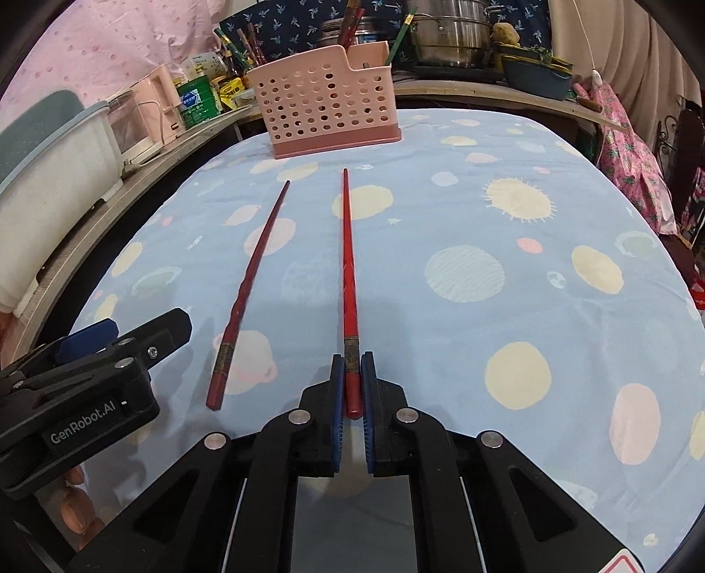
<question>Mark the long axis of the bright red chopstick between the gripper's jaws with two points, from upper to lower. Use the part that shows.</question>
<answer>column 345, row 168 and column 353, row 420</answer>
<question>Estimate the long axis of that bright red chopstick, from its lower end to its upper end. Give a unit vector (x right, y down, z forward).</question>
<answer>x=-0.03, y=-0.73, z=0.69</answer>
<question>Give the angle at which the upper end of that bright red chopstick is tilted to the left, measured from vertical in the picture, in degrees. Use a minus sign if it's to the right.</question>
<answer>2</answer>
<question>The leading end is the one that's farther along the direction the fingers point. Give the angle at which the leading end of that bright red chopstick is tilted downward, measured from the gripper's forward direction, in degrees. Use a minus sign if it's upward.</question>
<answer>-34</answer>
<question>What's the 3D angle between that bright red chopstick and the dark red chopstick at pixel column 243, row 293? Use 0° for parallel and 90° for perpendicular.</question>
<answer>4°.</answer>
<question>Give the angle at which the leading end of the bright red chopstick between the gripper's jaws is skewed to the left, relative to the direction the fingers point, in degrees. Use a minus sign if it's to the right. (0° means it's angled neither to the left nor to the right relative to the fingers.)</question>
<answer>3</answer>
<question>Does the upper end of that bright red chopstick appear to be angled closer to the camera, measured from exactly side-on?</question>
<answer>No.</answer>
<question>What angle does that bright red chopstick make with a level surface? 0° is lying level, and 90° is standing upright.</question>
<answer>1°.</answer>
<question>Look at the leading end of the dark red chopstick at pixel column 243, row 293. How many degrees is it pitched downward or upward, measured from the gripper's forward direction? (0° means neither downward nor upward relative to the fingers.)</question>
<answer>Up by 36°.</answer>
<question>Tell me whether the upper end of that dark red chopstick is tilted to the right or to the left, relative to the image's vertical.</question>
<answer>Right.</answer>
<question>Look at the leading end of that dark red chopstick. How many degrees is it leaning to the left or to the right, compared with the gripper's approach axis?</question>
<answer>Right by 1°.</answer>
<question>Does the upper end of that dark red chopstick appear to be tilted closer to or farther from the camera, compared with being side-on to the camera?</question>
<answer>Farther.</answer>
